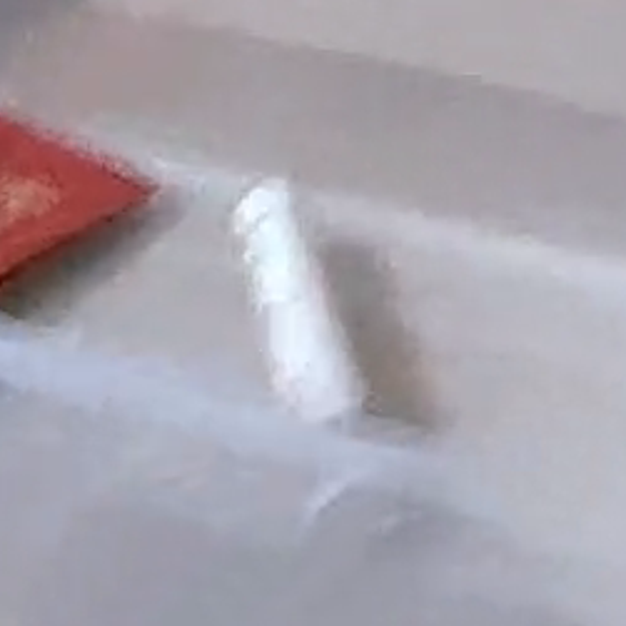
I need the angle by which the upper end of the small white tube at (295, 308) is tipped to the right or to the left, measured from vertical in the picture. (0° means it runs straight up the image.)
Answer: Left by 18°.
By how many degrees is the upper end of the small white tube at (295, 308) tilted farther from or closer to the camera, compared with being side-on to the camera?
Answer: Farther by 45°.
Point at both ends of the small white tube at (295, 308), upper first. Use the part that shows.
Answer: (253, 185) and (334, 432)
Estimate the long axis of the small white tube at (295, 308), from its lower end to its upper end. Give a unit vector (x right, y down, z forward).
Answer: [-0.23, -0.67, 0.70]
